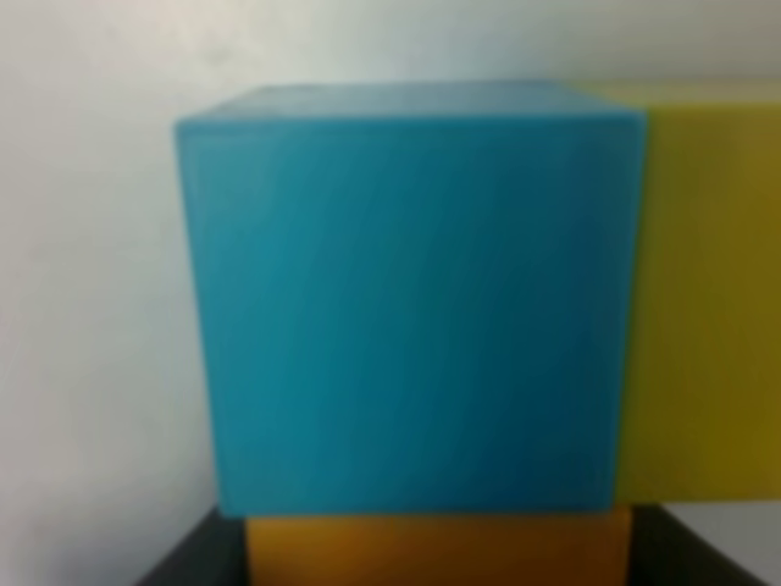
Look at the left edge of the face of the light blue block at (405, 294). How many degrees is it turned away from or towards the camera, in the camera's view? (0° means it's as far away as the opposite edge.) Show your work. Normal (right, down, forward): (0.03, 0.36, -0.93)
Result: 3° towards
